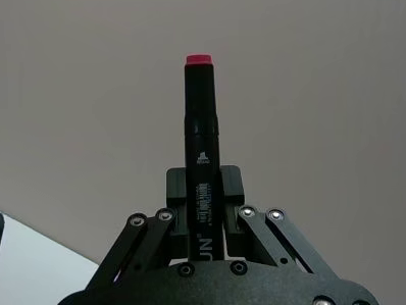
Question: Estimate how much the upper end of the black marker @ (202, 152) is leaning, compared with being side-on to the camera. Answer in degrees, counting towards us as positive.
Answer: -10

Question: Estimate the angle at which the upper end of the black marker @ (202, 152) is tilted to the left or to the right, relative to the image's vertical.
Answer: Left by 3°.

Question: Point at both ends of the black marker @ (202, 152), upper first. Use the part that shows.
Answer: (198, 55) and (207, 260)

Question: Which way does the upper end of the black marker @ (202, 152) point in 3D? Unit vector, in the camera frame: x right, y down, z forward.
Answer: [-0.04, -0.99, 0.17]

